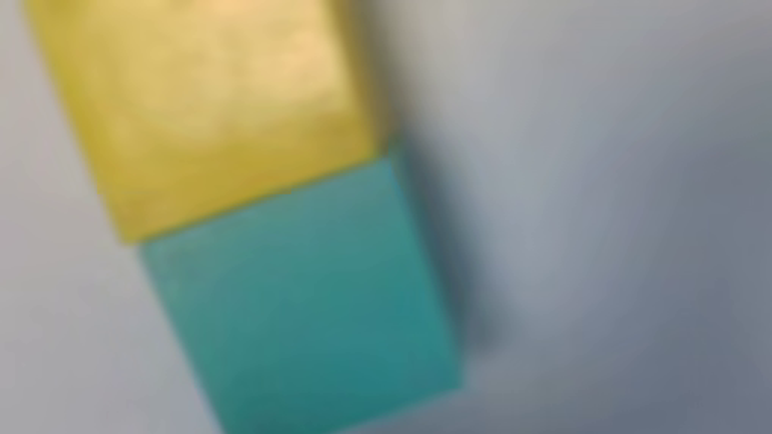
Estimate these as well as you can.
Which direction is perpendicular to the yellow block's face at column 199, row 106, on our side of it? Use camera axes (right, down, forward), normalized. (0.00, 0.15, -0.99)
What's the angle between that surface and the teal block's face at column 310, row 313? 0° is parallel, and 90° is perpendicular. 0°
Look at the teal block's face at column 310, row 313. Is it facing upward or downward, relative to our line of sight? downward
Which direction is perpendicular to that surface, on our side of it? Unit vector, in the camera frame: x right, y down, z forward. (0.00, 0.16, -0.99)
